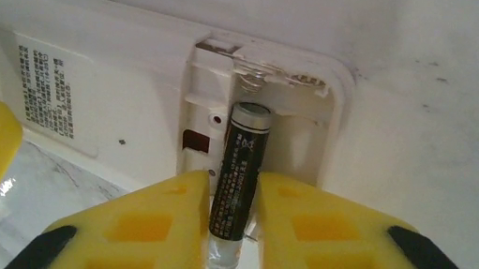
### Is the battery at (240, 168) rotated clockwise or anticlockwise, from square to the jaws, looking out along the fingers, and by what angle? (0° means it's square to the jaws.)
11° clockwise

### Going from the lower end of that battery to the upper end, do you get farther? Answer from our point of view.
no

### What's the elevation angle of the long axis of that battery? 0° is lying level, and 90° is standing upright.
8°

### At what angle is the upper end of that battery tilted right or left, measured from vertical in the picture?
12° right

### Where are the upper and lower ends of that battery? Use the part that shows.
(254, 102) and (225, 239)

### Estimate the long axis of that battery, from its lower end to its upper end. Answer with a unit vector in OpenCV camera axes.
(0.19, -0.88, -0.44)

